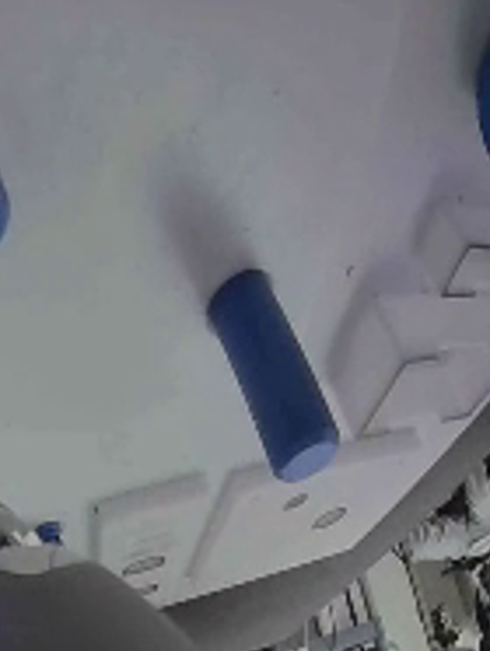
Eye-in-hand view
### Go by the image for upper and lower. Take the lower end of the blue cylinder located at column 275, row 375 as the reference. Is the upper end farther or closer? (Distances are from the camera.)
farther

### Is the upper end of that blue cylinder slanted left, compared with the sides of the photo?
yes

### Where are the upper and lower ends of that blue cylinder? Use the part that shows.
column 229, row 280 and column 315, row 473

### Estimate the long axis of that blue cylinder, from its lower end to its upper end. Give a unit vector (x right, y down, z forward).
x=-0.44, y=-0.74, z=0.51

